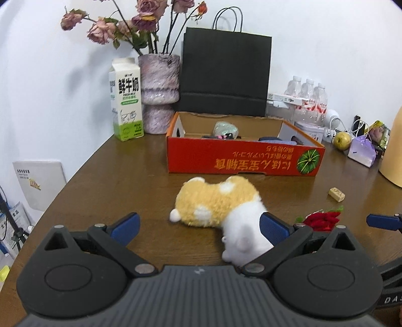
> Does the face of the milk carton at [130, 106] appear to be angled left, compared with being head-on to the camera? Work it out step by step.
Normal (right, down, forward): x=0.66, y=0.36, z=-0.66
Result: No
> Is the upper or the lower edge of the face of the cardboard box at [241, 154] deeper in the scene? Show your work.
Normal (right, down, forward): x=0.03, y=0.49, z=-0.87
Result: The lower edge
